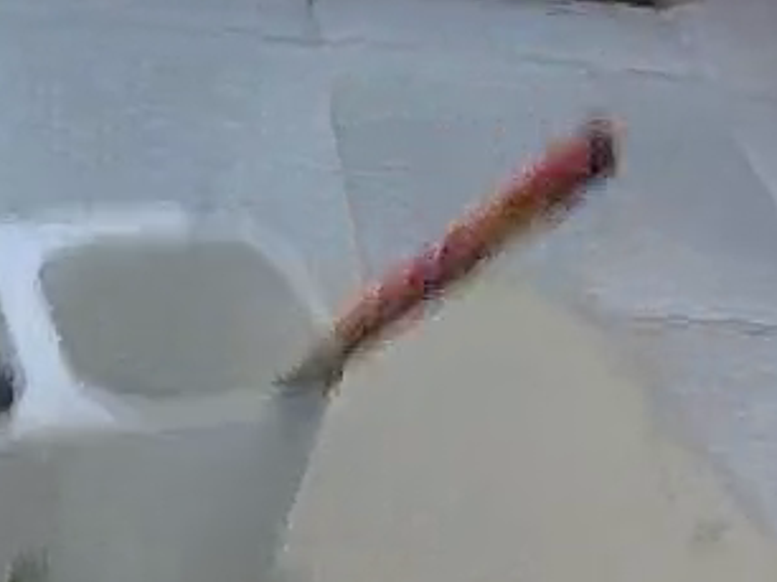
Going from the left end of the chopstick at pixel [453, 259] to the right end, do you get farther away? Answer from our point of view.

no

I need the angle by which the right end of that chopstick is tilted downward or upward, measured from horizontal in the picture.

upward by 37 degrees

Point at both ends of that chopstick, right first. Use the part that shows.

[619, 135] and [286, 383]

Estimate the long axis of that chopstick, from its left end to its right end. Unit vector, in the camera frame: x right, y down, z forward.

x=0.66, y=-0.50, z=-0.56

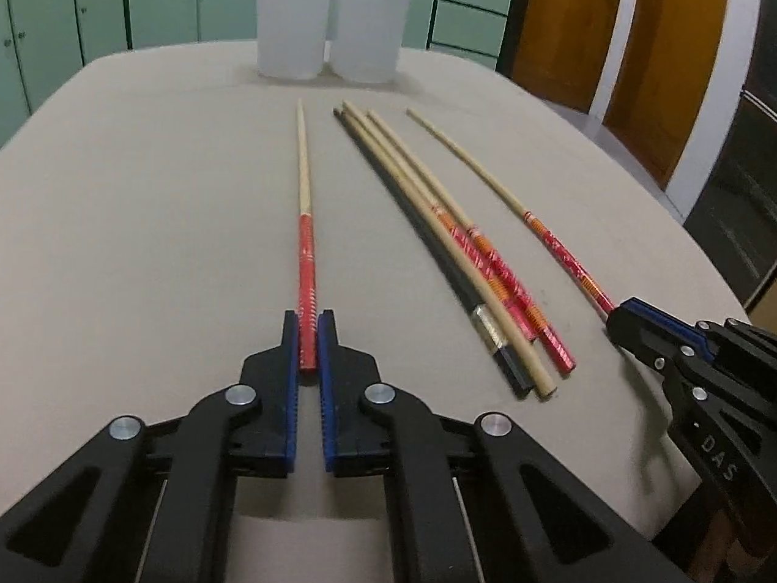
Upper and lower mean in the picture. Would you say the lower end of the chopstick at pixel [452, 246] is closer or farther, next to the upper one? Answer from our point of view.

closer

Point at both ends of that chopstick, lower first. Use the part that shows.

[549, 395] and [340, 105]

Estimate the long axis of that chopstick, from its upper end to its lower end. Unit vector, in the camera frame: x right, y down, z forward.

x=0.39, y=0.74, z=-0.55

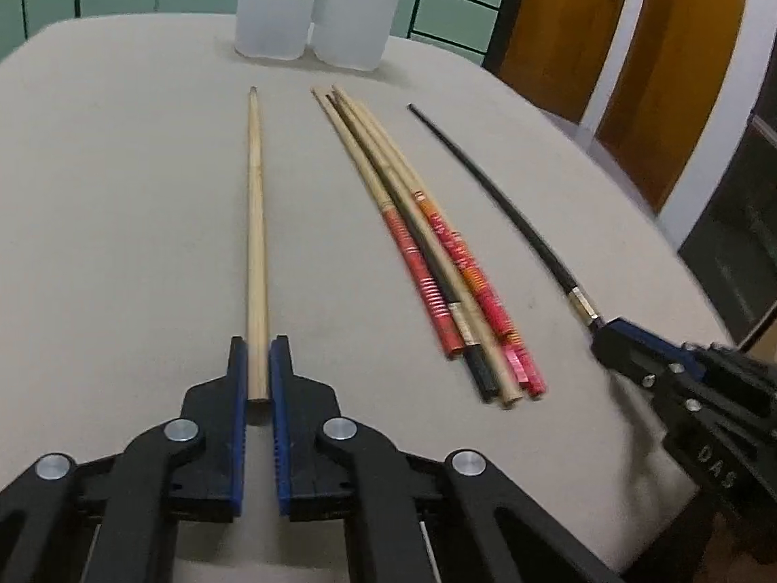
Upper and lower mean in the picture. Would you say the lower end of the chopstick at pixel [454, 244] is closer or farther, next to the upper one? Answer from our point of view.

closer

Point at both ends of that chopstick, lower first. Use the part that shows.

[536, 398] and [354, 100]

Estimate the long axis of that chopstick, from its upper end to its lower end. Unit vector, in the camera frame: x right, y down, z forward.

x=0.33, y=0.76, z=-0.57

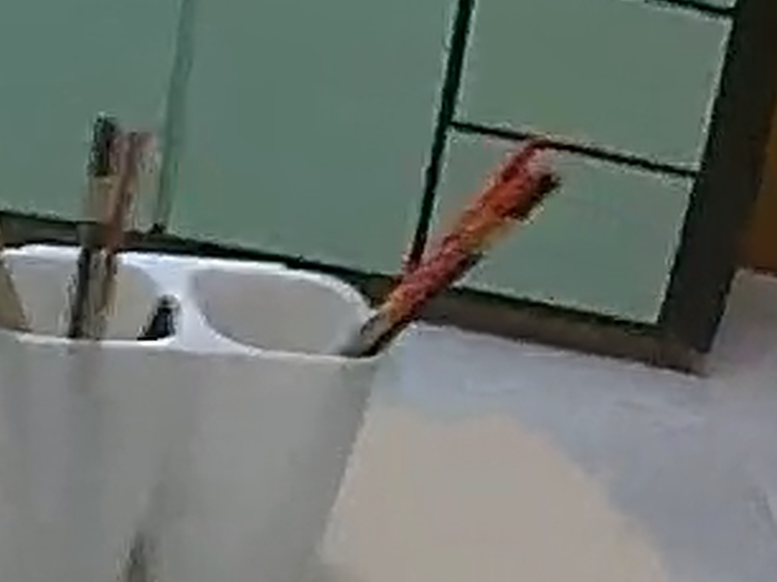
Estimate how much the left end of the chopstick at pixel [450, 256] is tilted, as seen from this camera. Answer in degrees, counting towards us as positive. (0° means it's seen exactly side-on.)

-23

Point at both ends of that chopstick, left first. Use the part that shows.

[348, 356] and [550, 155]

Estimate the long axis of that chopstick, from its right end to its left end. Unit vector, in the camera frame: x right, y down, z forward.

x=-0.65, y=0.63, z=0.43

